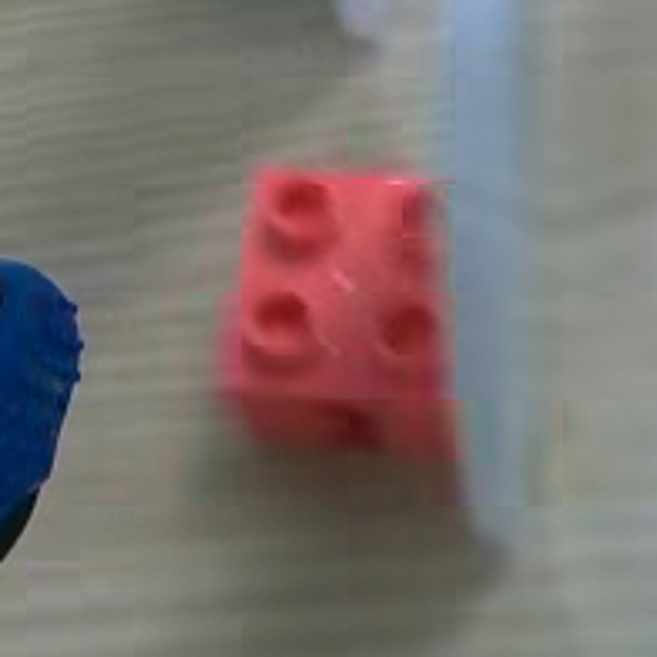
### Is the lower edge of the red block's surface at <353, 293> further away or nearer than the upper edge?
Nearer.

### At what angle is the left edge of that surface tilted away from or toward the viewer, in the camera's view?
Away by 11°.

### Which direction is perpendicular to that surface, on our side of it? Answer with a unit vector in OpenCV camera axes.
x=-0.20, y=-0.35, z=-0.92

